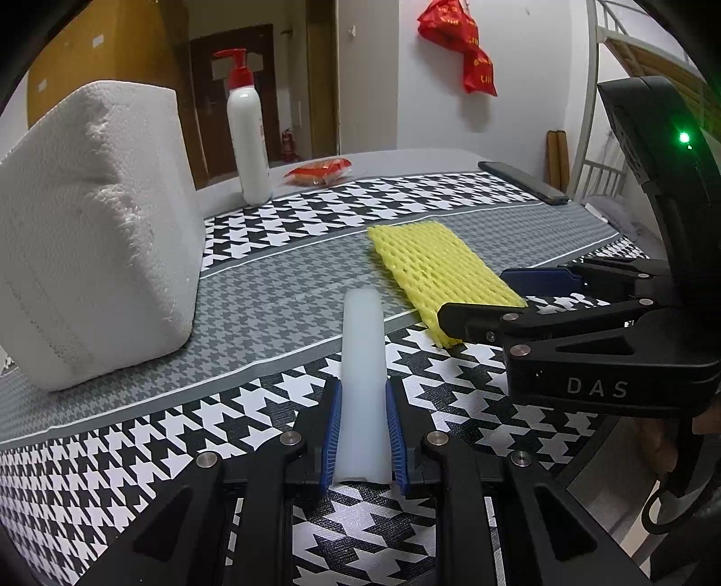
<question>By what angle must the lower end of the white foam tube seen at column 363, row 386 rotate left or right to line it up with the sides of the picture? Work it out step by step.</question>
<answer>Ends: lower column 362, row 484; upper column 363, row 288
Result: 0 degrees</answer>
